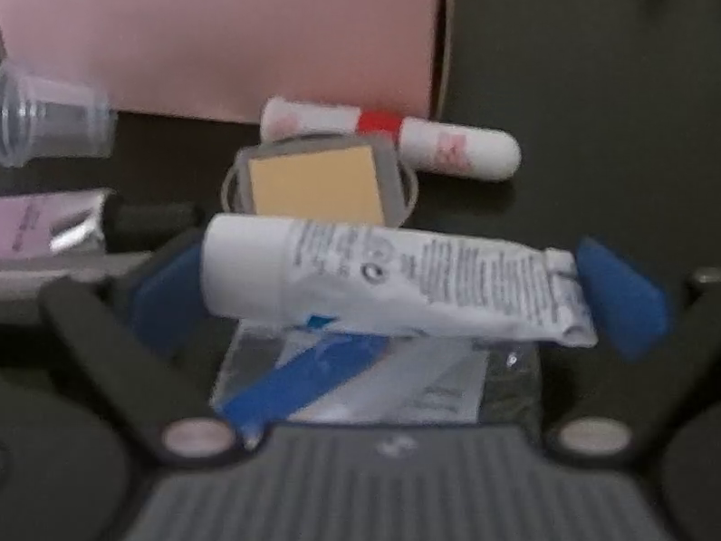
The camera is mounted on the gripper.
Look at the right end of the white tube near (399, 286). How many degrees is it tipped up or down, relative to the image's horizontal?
Down by 7°
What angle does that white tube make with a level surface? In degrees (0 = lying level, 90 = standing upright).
9°
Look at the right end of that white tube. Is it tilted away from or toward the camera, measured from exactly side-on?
Away from the camera
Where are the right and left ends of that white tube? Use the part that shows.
(598, 304) and (201, 257)
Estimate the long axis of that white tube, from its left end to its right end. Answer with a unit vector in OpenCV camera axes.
(0.99, 0.13, 0.07)
